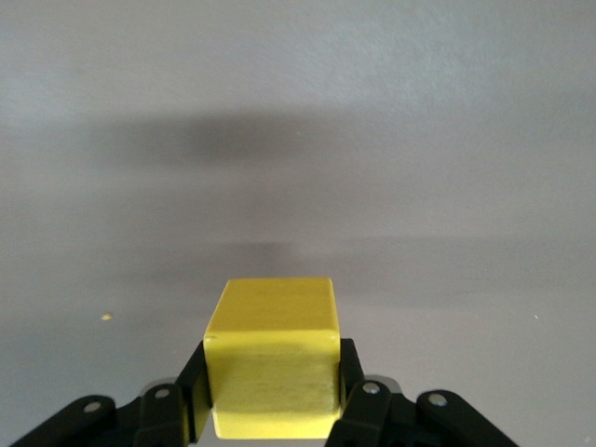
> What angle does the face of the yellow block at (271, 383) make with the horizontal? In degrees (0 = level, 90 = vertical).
5 deg
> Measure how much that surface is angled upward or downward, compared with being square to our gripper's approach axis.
7 deg down
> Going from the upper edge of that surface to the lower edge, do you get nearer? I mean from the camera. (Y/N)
N
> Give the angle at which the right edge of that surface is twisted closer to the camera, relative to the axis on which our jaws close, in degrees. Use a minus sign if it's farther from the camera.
3
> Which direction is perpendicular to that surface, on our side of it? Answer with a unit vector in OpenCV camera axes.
[-0.05, 0.23, -0.97]
